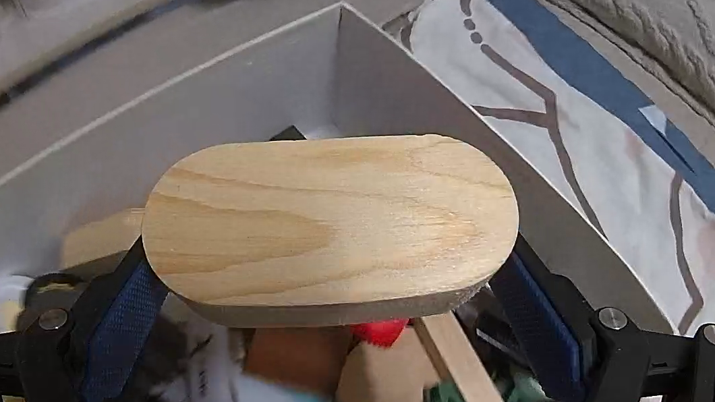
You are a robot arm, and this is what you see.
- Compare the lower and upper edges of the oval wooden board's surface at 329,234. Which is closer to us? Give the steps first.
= Normal (right, down, forward): x=0.03, y=-0.45, z=-0.89
Result: lower
